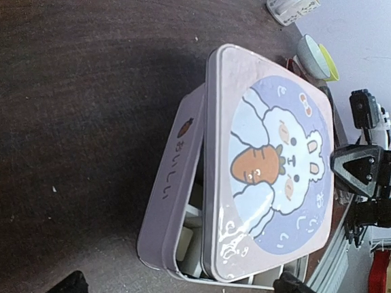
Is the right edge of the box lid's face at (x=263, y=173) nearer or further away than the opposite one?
Further away.
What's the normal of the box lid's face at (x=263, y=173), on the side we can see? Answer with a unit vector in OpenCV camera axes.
x=0.52, y=-0.15, z=-0.84
